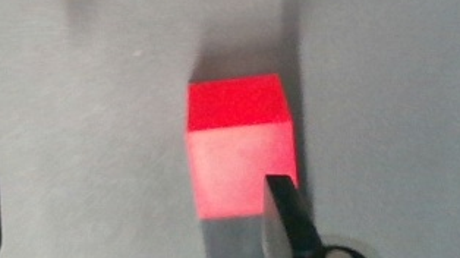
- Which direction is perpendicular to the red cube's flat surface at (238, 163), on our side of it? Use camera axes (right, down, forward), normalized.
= (0.08, 0.43, -0.90)
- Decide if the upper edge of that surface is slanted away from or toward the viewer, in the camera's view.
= toward the viewer
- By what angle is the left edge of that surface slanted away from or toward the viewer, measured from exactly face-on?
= 6 degrees toward the viewer
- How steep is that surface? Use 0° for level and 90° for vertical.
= 4 degrees
